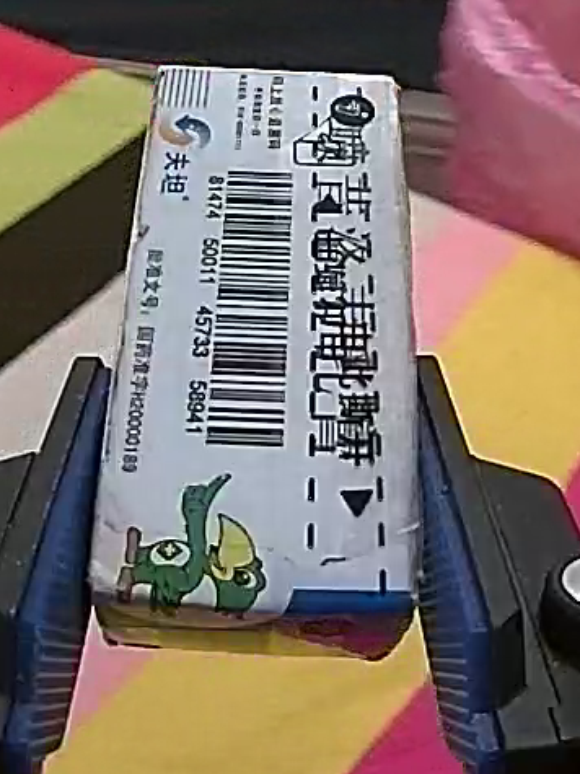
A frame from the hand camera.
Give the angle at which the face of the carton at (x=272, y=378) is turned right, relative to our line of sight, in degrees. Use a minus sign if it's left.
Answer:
3
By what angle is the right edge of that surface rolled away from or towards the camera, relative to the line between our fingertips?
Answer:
1° away
